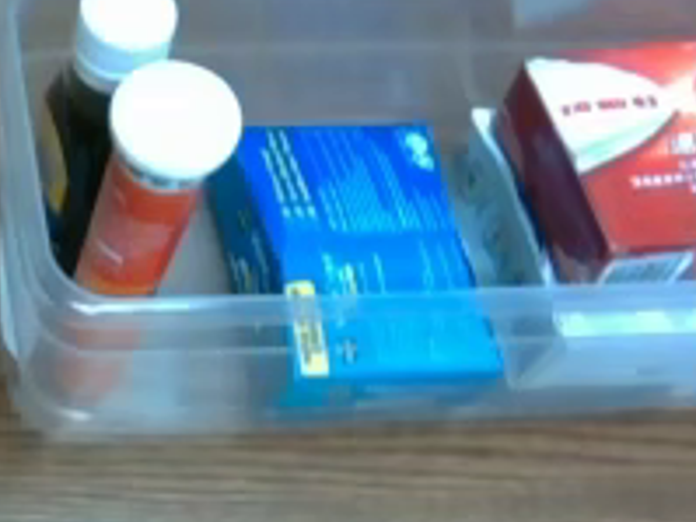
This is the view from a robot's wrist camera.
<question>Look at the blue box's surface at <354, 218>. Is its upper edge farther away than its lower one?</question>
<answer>Yes.</answer>
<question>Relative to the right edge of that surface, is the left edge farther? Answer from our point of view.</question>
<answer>No.</answer>
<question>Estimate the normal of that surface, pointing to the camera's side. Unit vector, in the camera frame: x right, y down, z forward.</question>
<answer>x=0.36, y=-0.65, z=-0.67</answer>
